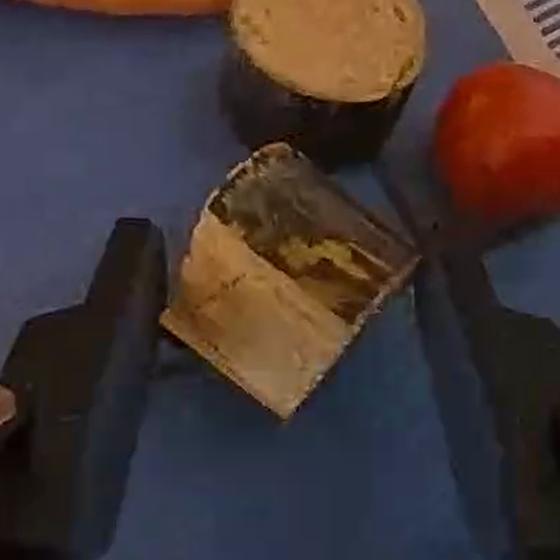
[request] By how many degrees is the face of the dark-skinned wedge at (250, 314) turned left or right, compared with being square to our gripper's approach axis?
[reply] 19 degrees left
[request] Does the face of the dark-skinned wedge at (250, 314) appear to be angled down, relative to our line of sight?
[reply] yep
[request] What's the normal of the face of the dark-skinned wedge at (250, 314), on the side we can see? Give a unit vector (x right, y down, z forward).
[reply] [-0.31, 0.33, -0.89]
